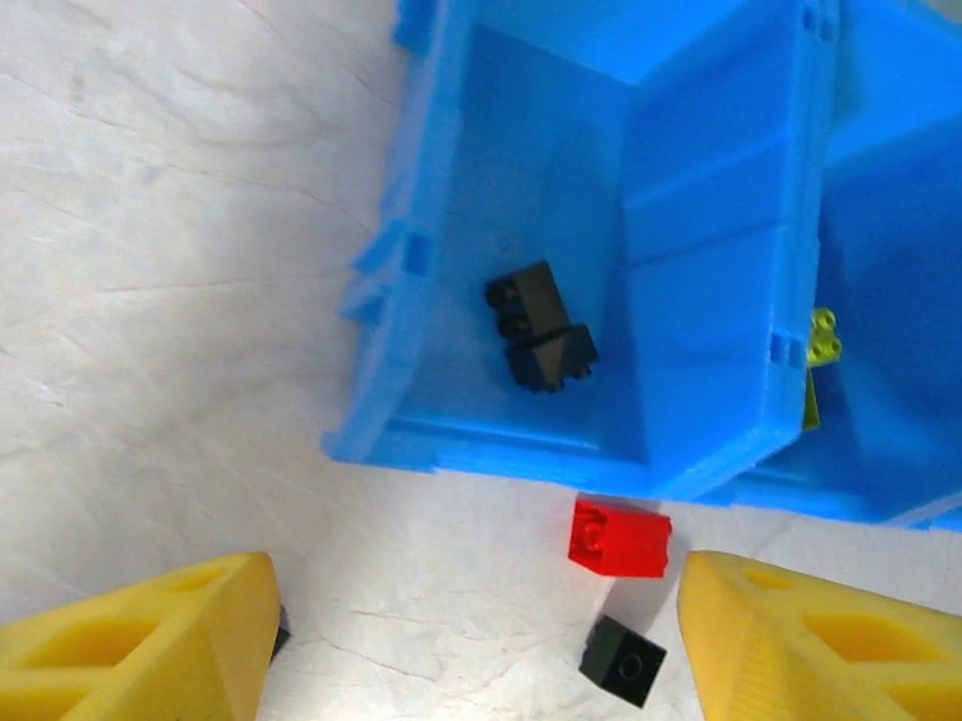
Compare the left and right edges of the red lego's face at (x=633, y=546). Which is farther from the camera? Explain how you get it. Normal (right, down, forward): [0.37, -0.04, -0.93]
Result: the right edge
